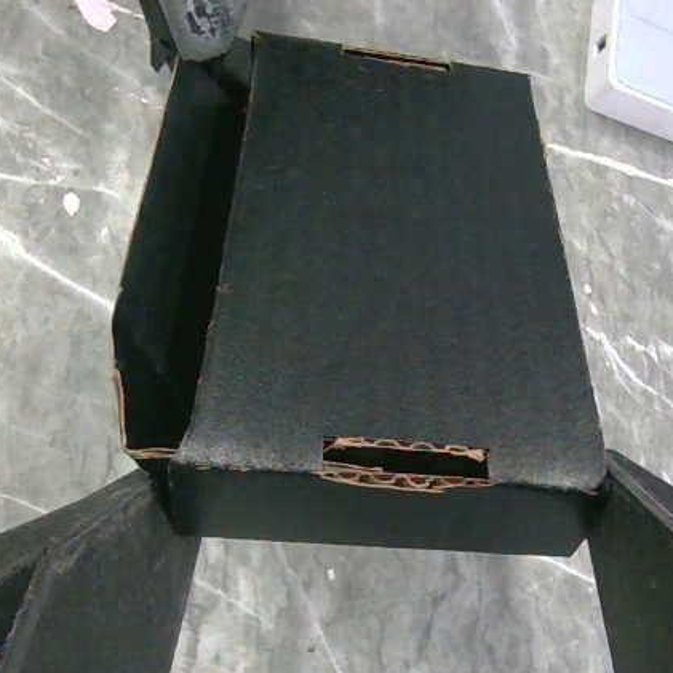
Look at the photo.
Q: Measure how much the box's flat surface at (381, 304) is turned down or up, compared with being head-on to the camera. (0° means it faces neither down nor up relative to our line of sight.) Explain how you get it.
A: Normal (right, down, forward): x=0.09, y=-0.61, z=-0.78
Result: Up by 41 degrees
